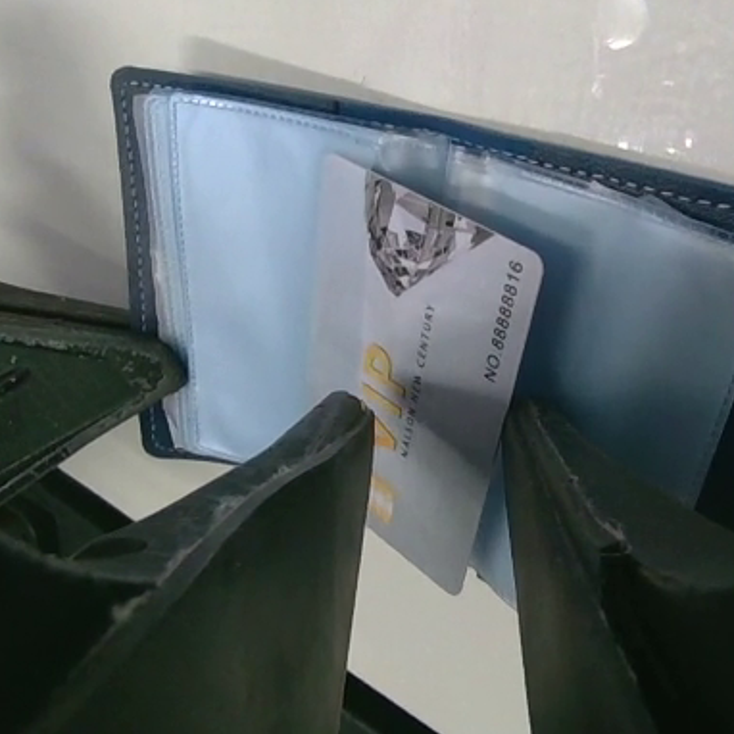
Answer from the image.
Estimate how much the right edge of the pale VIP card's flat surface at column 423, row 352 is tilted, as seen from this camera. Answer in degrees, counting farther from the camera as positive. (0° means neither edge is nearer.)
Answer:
-43
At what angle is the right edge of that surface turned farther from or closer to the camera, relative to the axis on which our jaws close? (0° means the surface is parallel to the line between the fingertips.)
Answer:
38 deg closer
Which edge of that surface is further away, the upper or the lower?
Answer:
Lower
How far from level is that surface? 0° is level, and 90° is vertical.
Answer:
5 deg
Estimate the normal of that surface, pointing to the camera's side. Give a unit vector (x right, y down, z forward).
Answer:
(-0.70, 0.34, -0.63)
